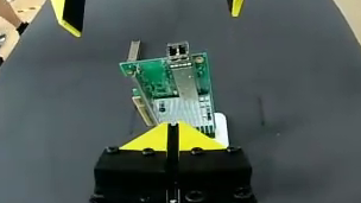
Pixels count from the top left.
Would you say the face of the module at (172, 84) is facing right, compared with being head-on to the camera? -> no
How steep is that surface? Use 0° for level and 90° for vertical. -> 83 deg
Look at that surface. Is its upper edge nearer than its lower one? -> yes
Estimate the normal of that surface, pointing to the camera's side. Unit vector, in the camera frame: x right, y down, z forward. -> (-0.08, 0.77, -0.63)
